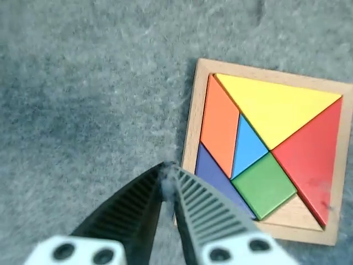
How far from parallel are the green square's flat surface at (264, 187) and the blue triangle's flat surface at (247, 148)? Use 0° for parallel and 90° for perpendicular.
1°.
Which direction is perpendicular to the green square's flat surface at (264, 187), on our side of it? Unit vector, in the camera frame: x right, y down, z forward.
(0.06, -0.04, -1.00)
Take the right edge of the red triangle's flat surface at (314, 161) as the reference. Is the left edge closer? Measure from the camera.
Yes.
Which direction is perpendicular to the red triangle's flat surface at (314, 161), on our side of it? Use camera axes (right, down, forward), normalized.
(0.09, -0.05, -0.99)
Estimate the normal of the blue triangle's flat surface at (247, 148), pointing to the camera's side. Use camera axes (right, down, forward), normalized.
(0.06, -0.06, -1.00)
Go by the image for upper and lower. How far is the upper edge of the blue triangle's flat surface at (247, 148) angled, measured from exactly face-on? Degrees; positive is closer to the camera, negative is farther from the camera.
0
